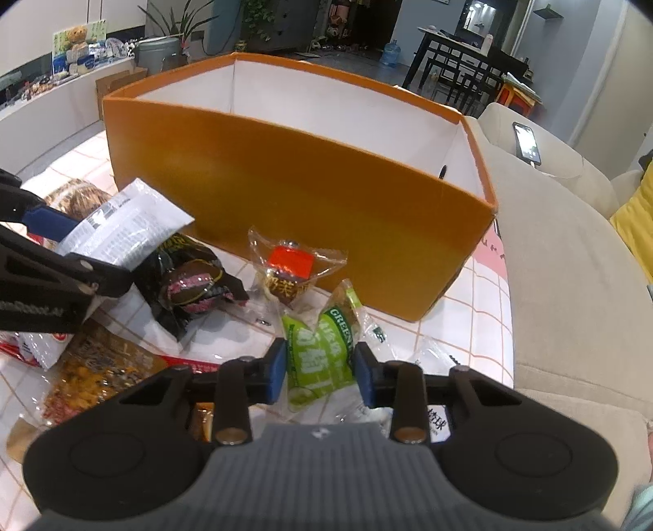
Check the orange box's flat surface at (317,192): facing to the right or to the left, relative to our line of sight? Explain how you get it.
Normal (right, down, forward): [-0.29, 0.65, -0.70]
Result: left
